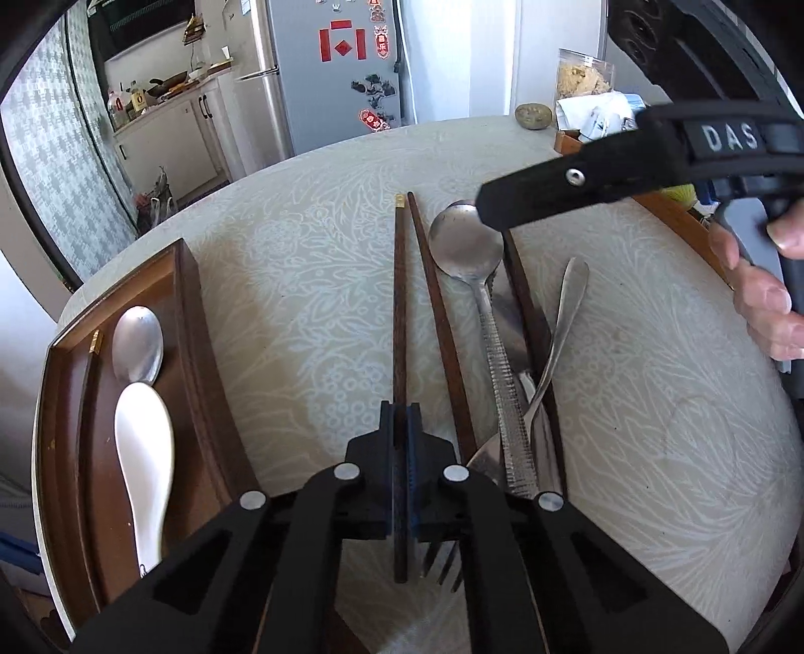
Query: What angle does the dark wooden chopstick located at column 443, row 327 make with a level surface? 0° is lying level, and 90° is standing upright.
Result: 1 degree
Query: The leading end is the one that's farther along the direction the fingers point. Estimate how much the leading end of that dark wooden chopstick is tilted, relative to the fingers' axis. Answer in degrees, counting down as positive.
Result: -40
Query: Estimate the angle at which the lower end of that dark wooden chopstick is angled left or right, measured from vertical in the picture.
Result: Right by 13 degrees
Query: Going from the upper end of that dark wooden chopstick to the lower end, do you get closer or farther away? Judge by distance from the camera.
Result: Closer
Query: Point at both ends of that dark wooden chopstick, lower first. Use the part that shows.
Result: column 470, row 463 and column 409, row 192
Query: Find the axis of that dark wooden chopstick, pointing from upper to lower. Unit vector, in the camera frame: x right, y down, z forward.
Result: (0.10, 0.80, -0.58)
